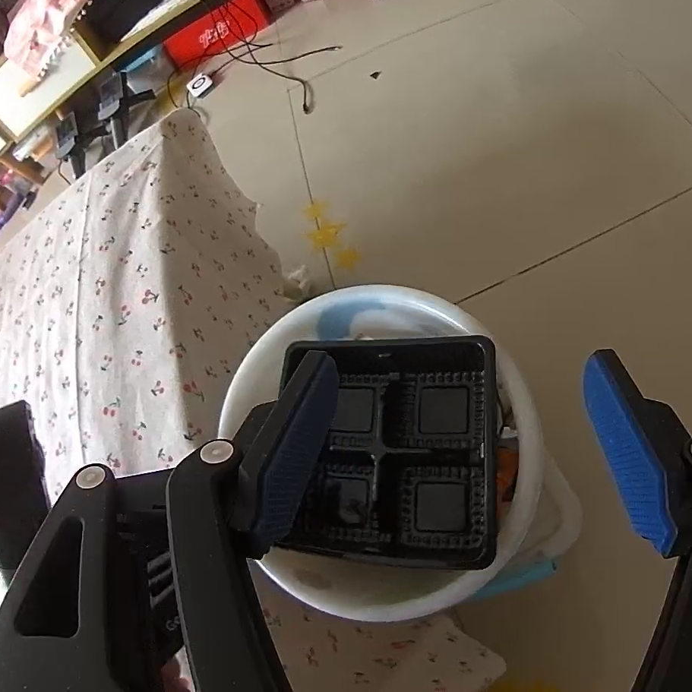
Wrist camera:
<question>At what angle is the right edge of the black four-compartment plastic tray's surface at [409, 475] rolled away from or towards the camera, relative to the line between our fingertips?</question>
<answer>12 degrees towards</answer>
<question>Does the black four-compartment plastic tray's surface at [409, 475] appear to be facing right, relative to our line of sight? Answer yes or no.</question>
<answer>no</answer>
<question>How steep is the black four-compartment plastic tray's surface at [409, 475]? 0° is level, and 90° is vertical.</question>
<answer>2 degrees</answer>
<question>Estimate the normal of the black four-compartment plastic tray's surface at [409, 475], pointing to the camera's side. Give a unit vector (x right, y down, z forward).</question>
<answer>(-0.42, -0.31, -0.85)</answer>
